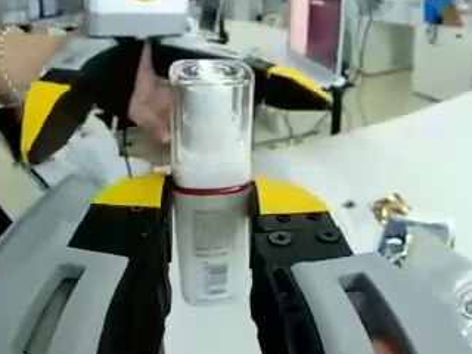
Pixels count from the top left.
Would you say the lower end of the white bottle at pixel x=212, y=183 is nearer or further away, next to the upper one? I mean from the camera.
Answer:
Further away
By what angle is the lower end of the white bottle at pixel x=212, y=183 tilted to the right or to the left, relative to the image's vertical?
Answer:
1° right
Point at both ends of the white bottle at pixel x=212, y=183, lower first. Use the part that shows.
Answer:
x=214, y=304 and x=209, y=60
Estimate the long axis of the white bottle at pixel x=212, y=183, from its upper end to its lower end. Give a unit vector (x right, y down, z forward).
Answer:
(0.00, 0.89, 0.46)
